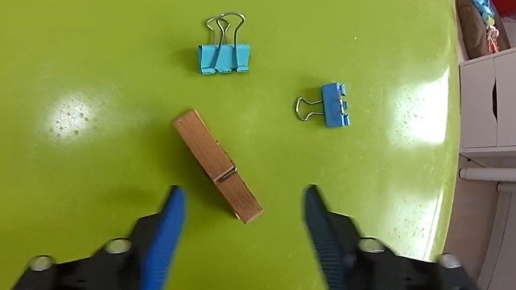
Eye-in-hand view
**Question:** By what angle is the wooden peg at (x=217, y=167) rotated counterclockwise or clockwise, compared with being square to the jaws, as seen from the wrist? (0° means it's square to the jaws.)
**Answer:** Counterclockwise by 33 degrees.

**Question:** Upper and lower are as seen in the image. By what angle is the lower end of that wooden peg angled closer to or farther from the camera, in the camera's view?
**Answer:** Farther from the camera by 13 degrees.

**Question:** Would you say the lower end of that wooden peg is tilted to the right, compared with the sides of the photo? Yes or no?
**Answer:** Yes.

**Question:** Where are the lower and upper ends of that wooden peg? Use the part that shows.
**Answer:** (x=254, y=218) and (x=182, y=114)

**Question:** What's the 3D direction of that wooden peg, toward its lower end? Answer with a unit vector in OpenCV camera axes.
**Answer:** [0.53, 0.82, 0.22]

